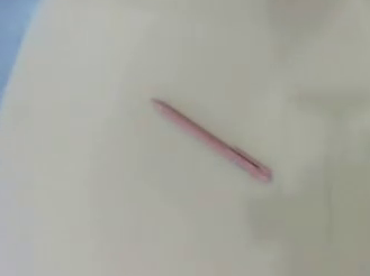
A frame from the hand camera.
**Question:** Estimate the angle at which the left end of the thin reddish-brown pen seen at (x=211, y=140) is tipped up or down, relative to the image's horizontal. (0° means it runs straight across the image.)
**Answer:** 33° up

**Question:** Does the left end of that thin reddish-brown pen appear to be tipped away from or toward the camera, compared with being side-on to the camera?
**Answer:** away from the camera

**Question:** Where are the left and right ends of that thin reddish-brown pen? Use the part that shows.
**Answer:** (x=151, y=101) and (x=272, y=178)

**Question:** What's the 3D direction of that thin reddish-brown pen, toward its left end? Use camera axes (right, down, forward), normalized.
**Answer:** [-0.79, -0.51, 0.35]

